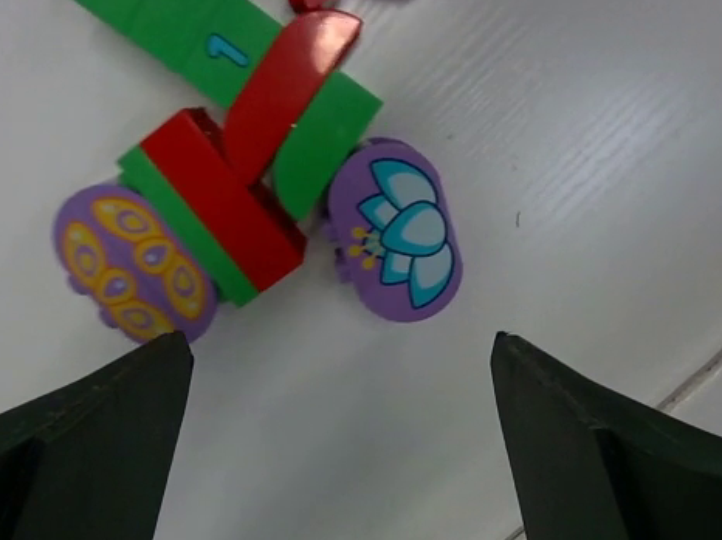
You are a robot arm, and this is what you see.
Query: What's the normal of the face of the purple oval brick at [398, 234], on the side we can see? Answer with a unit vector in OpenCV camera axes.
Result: (0.04, 0.28, -0.96)
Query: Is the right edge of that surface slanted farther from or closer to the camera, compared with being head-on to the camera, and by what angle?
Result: 6 degrees farther
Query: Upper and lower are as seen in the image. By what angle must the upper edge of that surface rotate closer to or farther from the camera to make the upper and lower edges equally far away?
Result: turn it 13 degrees farther from the camera
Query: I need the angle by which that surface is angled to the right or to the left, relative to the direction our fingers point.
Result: 3 degrees right
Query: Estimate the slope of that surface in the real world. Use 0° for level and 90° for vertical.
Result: 1 degree
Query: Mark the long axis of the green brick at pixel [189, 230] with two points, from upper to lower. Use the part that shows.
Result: [125, 153] and [249, 301]
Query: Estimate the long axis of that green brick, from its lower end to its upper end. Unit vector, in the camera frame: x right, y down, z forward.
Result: (-0.59, -0.77, -0.25)
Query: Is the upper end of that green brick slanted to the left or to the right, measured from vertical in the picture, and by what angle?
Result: 40 degrees left
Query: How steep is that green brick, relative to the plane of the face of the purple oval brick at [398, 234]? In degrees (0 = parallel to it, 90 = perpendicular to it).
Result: 0 degrees
